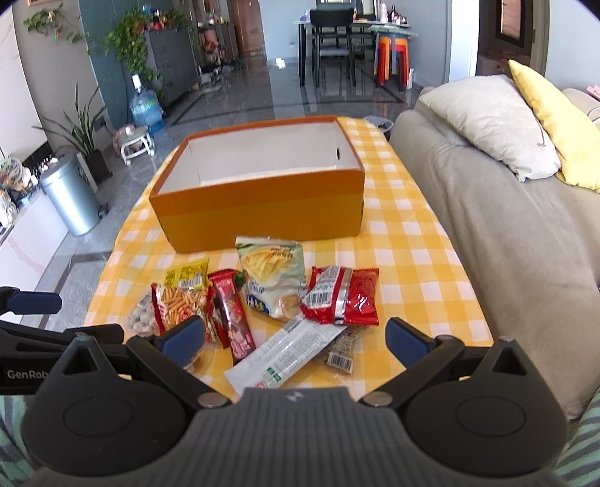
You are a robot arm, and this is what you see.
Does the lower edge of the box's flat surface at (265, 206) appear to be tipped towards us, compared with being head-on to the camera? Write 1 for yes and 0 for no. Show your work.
Normal (right, down, forward): x=0.06, y=0.68, z=-0.73
Result: 0

